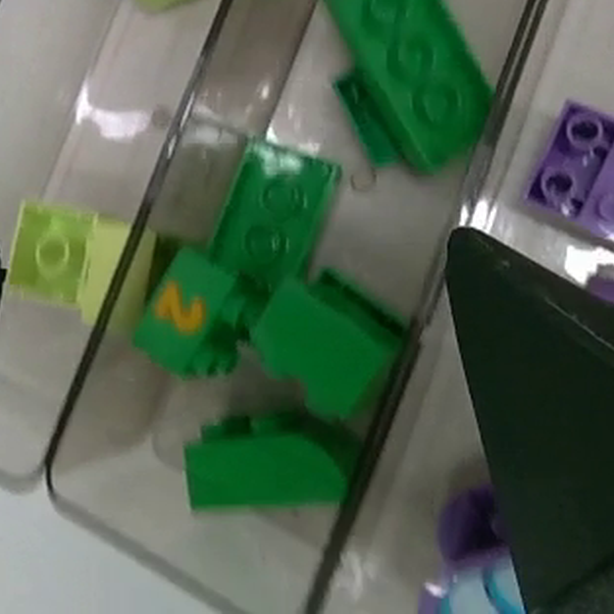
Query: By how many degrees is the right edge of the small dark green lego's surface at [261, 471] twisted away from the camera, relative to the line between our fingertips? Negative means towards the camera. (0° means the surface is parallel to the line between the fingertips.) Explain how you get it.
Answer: Normal (right, down, forward): [-0.26, -0.01, -0.96]
Line between the fingertips: [1.00, -0.02, 0.06]
Result: -19
